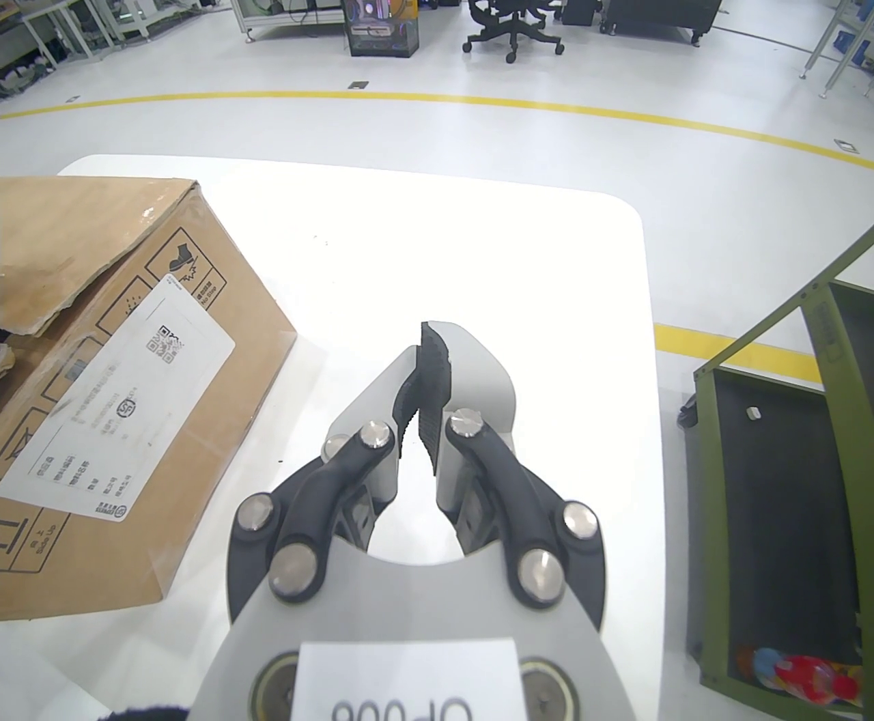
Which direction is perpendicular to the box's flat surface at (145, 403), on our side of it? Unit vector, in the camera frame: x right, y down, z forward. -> [0.96, 0.21, -0.16]
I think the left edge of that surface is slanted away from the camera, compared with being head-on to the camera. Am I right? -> No.
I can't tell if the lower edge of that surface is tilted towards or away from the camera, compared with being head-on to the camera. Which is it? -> Away.
